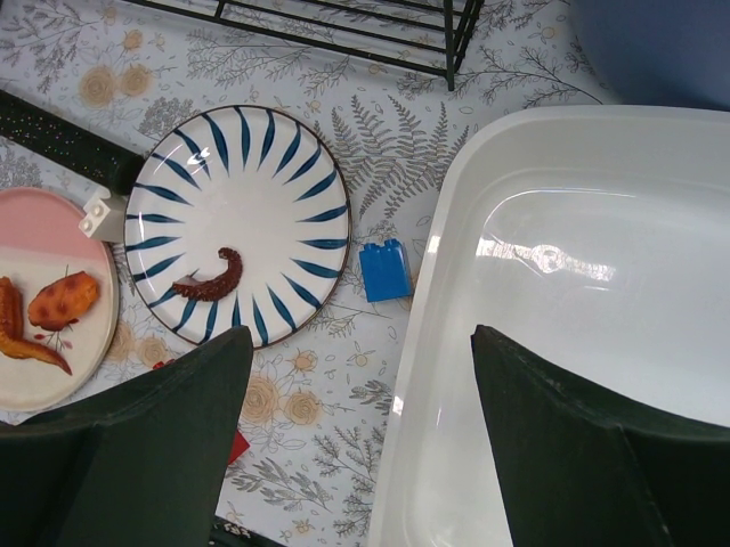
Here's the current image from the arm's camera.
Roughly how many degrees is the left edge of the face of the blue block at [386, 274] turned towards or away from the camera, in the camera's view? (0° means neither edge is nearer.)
11° away from the camera.
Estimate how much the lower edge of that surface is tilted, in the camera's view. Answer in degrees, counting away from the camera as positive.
-1
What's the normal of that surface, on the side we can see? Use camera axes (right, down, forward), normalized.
(-0.23, -0.03, -0.97)
